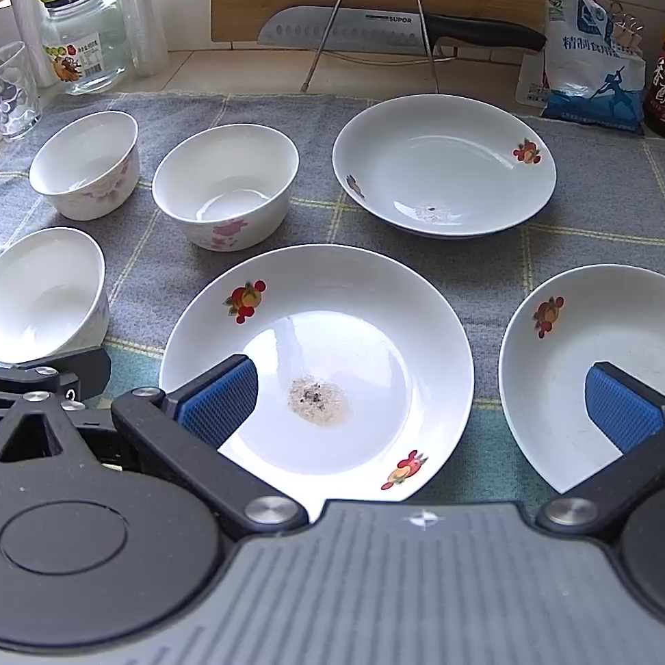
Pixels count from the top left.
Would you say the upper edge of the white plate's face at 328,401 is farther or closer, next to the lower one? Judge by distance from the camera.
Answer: Farther
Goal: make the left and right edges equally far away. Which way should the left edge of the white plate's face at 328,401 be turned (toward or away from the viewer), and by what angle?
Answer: Turn it 6° toward the viewer
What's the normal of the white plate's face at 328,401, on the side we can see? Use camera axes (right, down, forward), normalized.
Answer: [-0.09, -0.53, -0.85]
